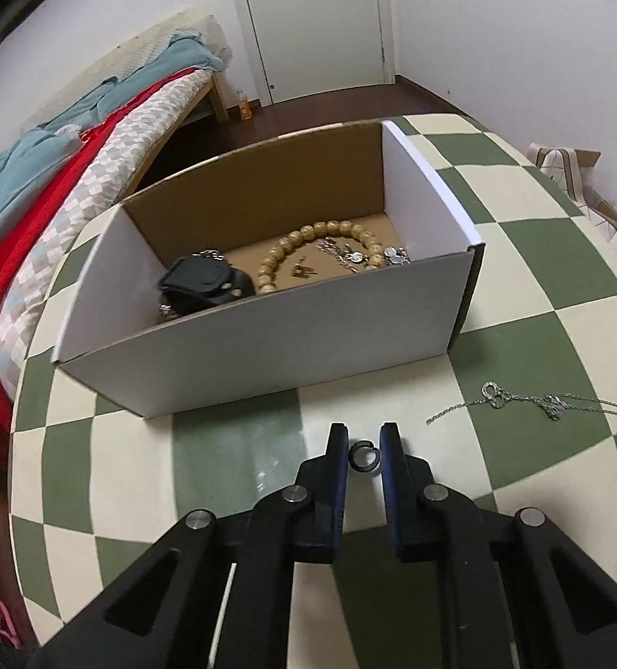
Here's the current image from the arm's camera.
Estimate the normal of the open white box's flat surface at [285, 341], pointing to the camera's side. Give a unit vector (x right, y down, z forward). x=0.13, y=0.83, z=-0.54
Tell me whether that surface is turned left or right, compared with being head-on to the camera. Right.
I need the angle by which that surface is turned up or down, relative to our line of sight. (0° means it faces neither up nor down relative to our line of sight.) 58° down.
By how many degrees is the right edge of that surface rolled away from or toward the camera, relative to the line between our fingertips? 12° away.
